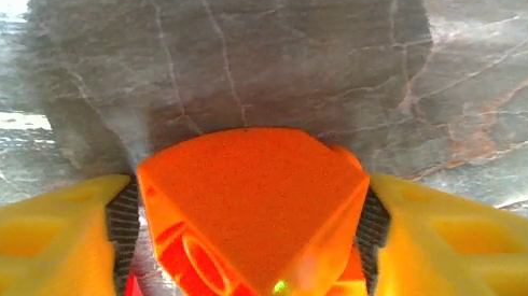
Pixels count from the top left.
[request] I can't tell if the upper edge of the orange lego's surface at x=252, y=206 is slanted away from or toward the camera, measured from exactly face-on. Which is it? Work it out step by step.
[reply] Normal (right, down, forward): [0.04, -0.55, -0.83]
Result: Away.
